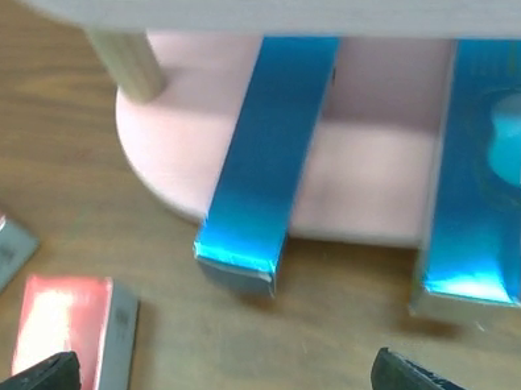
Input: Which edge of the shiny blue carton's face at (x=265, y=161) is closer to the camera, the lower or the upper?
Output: lower
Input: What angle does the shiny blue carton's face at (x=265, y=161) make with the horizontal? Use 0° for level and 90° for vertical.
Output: 0 degrees
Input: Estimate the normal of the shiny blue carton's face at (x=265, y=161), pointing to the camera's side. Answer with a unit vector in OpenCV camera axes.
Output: x=-0.11, y=-0.43, z=-0.89
